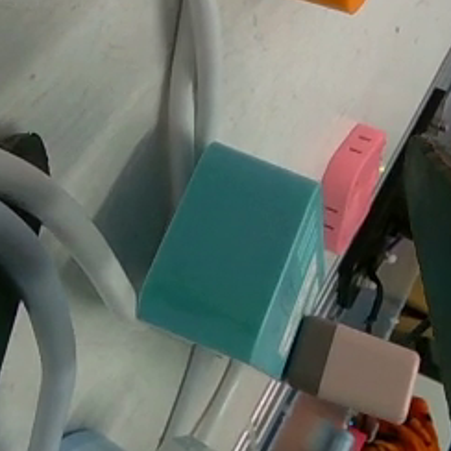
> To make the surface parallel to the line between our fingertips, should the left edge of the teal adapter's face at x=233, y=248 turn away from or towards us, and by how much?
turn it 1 deg towards us
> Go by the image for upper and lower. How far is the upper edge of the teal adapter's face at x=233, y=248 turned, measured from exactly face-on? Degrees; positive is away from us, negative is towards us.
13
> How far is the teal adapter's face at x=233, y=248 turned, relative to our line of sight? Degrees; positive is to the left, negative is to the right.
3
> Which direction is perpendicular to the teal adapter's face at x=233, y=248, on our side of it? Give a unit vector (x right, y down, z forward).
x=-0.06, y=-0.26, z=-0.96
